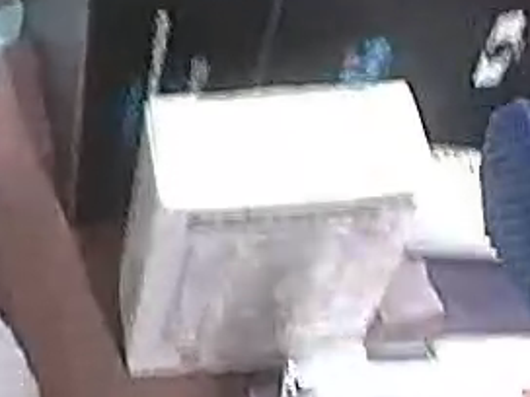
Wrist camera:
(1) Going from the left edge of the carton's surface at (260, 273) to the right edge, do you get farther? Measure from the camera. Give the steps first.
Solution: Normal (right, down, forward): x=0.16, y=0.82, z=-0.54
Result: yes
